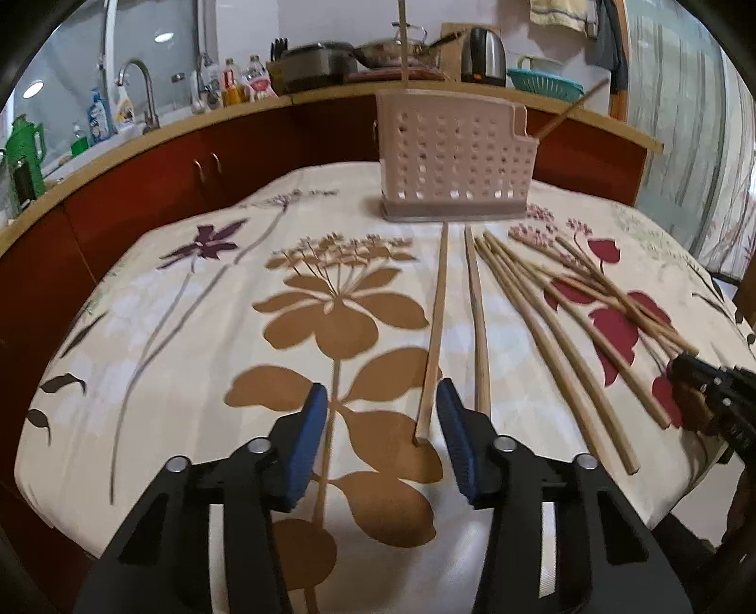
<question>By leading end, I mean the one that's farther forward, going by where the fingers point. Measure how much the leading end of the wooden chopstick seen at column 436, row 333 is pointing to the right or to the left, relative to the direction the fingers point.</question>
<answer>14° right.</answer>
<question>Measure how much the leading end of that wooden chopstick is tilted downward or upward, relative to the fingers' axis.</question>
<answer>29° up.</answer>
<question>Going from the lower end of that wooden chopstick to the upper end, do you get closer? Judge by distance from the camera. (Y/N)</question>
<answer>N</answer>
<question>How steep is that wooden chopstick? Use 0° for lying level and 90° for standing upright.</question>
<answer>0°.</answer>
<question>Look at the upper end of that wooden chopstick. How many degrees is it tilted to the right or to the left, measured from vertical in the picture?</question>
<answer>6° right.</answer>
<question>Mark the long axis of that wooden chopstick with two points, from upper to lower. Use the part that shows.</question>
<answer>column 445, row 222 and column 420, row 443</answer>
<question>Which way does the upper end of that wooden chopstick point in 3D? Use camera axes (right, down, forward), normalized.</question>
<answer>(0.22, -0.66, 0.72)</answer>
